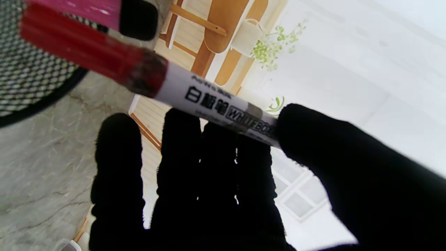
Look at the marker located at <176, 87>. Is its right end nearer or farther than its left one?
farther
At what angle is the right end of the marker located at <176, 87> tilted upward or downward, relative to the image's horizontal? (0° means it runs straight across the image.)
24 degrees down
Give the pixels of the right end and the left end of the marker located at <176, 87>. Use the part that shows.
<284, 136> and <21, 18>
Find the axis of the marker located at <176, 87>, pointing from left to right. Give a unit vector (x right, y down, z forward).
x=0.76, y=0.29, z=0.58
